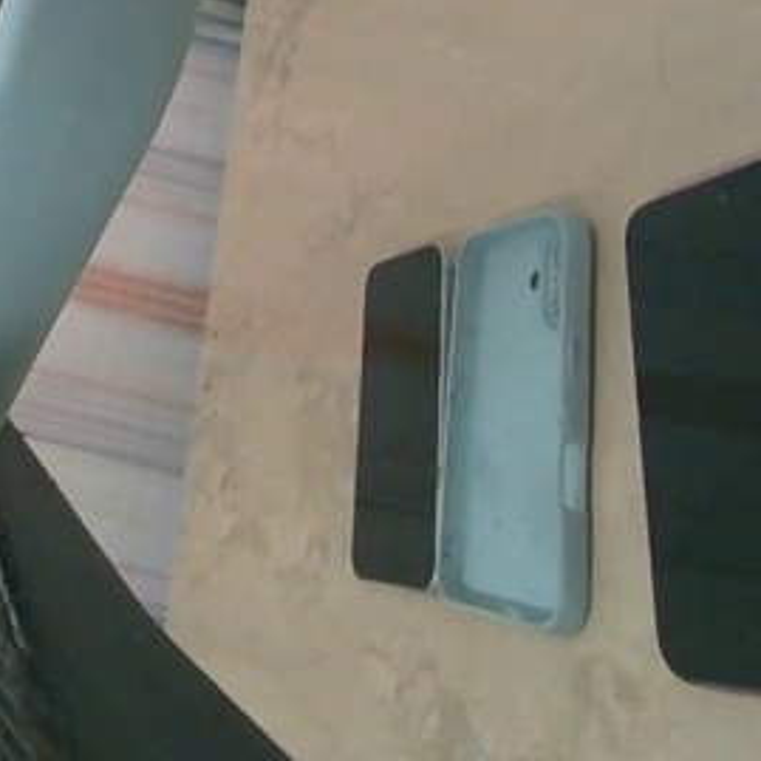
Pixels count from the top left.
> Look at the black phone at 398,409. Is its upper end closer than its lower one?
Nope.
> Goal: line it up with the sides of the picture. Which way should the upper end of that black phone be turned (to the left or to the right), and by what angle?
Turn it left by 2 degrees.
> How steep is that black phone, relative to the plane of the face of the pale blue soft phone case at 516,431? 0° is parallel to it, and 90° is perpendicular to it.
1 degree.
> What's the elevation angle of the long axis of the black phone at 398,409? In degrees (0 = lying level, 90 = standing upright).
1 degree.
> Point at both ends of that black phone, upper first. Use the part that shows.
404,244 and 392,584
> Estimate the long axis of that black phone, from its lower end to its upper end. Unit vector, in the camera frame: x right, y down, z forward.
(0.09, -0.98, 0.19)
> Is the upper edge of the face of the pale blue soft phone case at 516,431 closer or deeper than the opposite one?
Deeper.
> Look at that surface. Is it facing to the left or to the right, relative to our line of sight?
Left.
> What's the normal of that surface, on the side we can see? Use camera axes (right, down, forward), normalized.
(-0.87, -0.18, -0.46)
